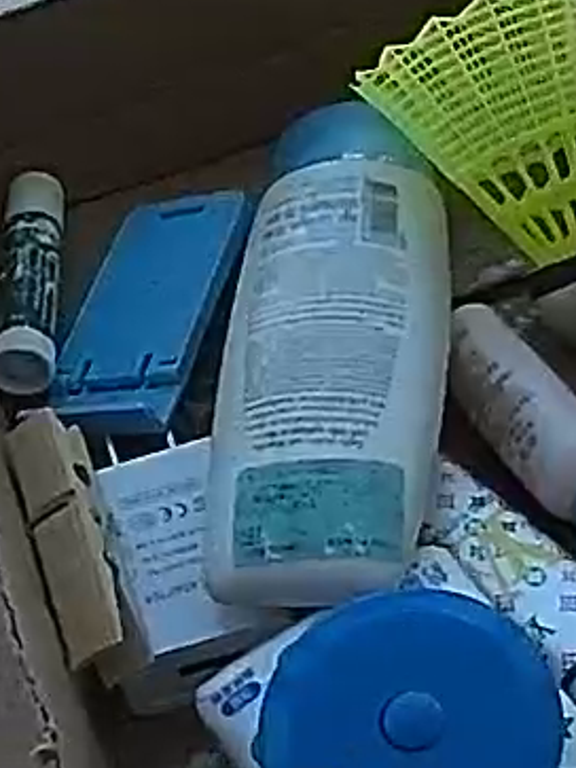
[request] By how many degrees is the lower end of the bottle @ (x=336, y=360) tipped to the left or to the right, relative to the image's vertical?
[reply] Left by 10 degrees.
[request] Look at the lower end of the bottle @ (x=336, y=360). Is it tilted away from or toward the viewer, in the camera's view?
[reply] Toward.
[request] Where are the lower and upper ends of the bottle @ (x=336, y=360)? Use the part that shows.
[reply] (x=288, y=615) and (x=374, y=104)
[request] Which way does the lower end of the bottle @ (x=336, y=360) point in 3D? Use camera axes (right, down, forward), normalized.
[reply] (-0.15, 0.72, -0.68)
